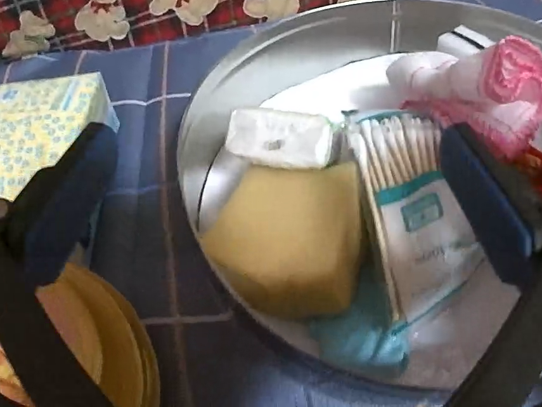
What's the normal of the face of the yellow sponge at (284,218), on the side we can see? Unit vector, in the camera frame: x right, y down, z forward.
x=-0.18, y=-0.63, z=-0.76
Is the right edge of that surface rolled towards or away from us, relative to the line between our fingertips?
towards
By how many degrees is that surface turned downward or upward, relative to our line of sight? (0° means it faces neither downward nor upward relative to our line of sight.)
37° up
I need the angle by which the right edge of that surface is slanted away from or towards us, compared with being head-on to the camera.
12° towards
